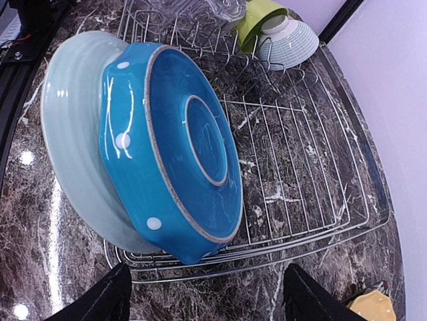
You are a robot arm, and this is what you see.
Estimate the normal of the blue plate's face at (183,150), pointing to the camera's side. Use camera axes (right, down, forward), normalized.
[0.90, -0.27, -0.34]
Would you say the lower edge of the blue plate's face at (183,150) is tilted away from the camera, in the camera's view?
No.
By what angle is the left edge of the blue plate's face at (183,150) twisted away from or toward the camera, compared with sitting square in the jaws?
64° toward the camera.
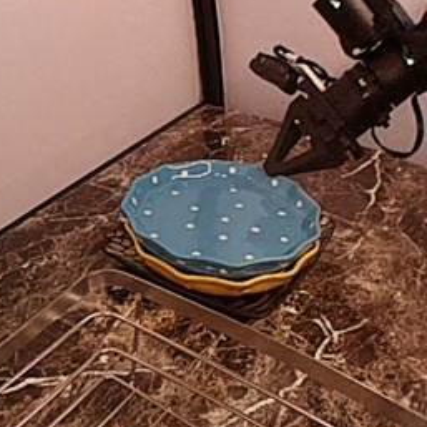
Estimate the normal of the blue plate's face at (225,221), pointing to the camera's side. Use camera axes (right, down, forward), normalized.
[0.04, -0.86, -0.50]
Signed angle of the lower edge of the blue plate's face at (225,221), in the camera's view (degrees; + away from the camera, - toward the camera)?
-59
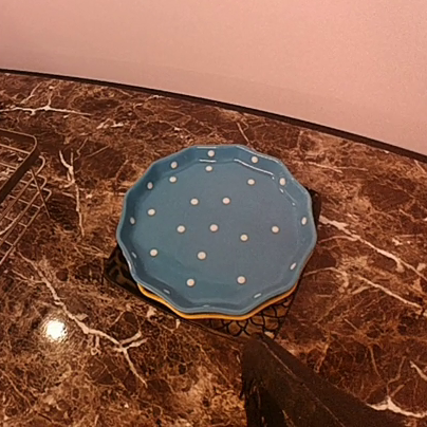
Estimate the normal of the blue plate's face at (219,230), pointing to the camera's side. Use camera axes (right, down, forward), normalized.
[0.00, -0.56, -0.83]
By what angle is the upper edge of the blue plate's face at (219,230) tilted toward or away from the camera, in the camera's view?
31° away from the camera.
